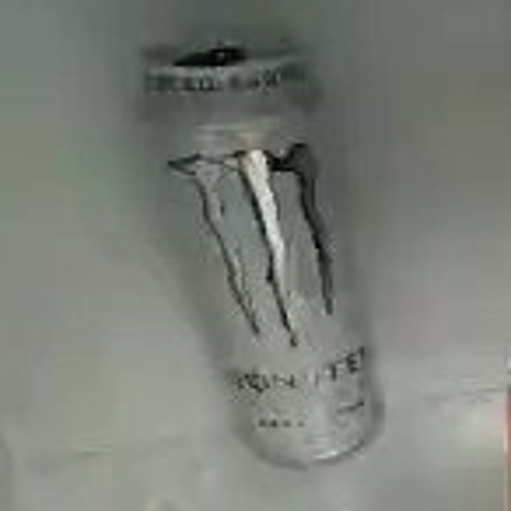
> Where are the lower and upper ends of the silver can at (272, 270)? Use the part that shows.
(322, 461) and (215, 46)
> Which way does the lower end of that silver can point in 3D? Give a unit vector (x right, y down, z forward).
(0.19, 0.90, 0.38)
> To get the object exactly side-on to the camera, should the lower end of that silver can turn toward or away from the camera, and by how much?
Turn it 25 degrees toward the camera
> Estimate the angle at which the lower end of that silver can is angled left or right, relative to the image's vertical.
15 degrees right
